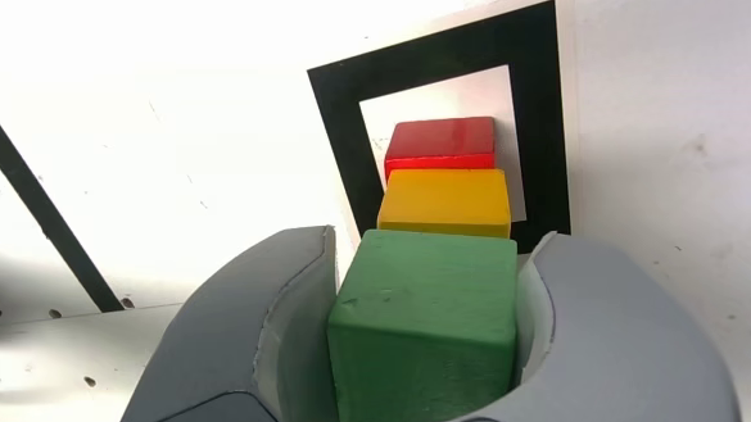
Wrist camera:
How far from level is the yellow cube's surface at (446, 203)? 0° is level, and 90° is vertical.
88 degrees
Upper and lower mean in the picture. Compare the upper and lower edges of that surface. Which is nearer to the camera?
Lower
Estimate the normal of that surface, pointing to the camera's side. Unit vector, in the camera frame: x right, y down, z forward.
x=-0.10, y=-0.87, z=-0.49
